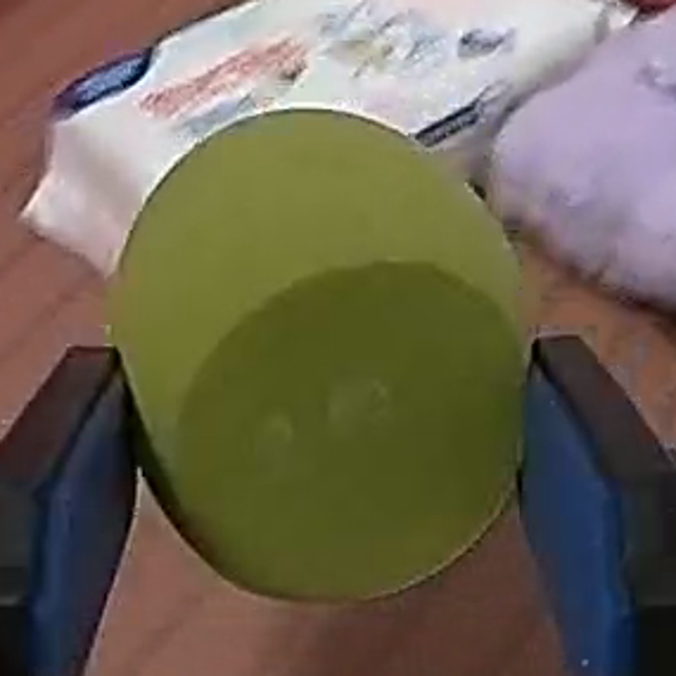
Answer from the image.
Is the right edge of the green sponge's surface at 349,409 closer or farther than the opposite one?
farther

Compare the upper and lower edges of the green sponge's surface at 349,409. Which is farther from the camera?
the lower edge

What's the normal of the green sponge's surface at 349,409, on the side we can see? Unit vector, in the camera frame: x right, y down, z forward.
[0.21, 0.35, -0.91]

